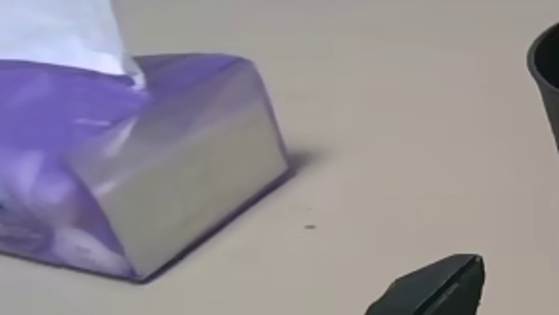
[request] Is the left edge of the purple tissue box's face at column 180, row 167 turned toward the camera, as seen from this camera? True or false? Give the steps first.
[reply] Normal (right, down, forward): [0.71, -0.01, -0.70]
Result: True
